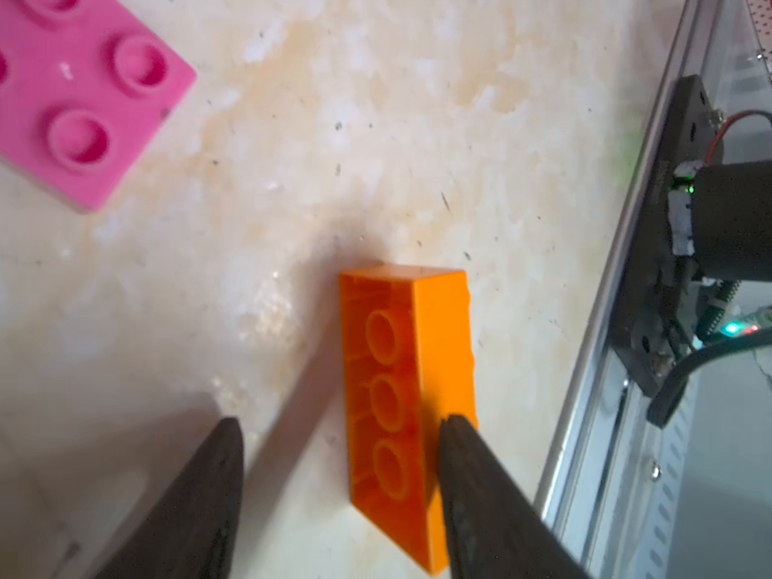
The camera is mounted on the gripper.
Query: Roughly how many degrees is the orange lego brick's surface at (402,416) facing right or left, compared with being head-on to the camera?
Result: Left by 51°
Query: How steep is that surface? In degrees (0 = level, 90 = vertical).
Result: 90°
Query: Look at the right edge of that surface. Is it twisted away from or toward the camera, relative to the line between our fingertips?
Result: Toward
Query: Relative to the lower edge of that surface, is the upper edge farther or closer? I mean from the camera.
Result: Closer
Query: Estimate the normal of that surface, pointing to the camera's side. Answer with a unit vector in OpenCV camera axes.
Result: (-0.76, 0.13, -0.63)
